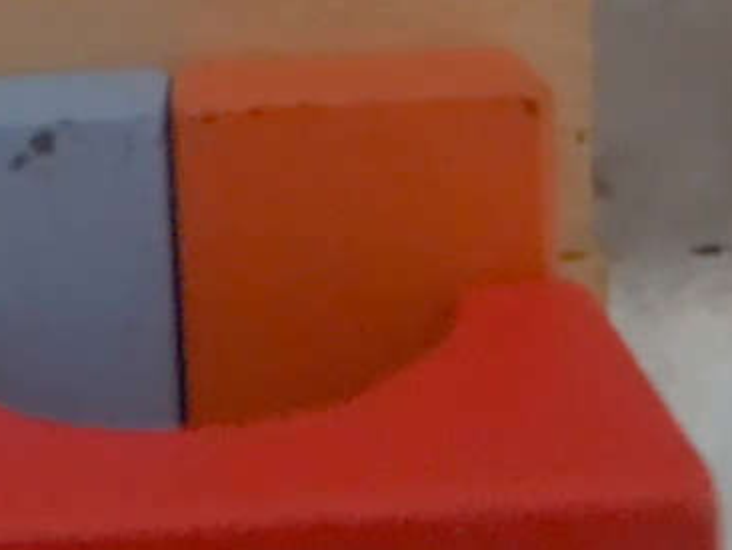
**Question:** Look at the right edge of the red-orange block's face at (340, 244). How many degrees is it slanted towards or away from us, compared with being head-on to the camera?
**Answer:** away by 5°

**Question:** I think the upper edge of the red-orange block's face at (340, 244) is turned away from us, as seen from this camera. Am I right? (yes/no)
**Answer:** no

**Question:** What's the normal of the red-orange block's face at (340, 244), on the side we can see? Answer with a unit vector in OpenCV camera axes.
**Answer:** x=0.10, y=0.34, z=-0.93

